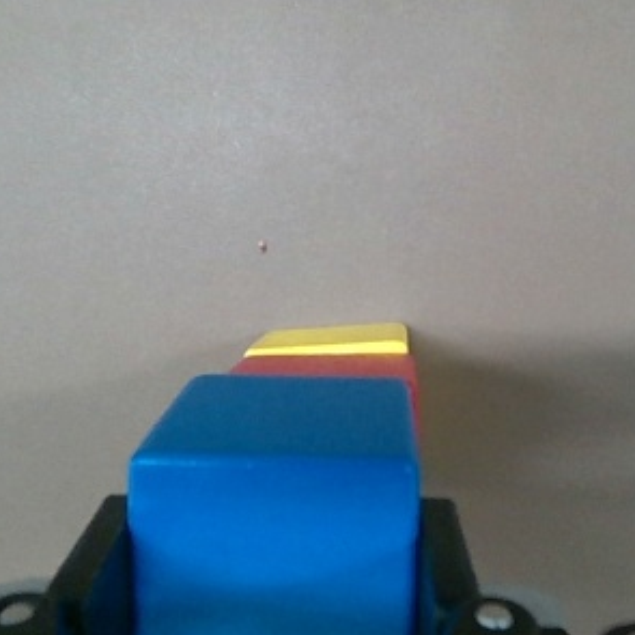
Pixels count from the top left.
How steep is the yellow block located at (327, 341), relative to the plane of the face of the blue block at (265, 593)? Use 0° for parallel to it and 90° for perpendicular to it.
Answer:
8 degrees
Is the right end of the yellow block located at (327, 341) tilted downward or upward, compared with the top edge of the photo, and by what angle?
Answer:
2 degrees up
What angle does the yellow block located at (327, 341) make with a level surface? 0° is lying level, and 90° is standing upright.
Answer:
9 degrees
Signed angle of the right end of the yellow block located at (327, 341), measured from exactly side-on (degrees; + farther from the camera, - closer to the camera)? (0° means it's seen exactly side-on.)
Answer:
4
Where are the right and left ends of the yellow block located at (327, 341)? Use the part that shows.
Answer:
(408, 338) and (246, 343)
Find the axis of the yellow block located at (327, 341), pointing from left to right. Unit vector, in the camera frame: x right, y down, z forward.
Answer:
[1.00, -0.02, 0.06]
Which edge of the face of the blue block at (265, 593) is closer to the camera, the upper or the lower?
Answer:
Upper
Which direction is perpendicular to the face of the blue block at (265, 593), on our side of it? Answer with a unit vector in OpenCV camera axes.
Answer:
[-0.07, 0.18, -0.98]
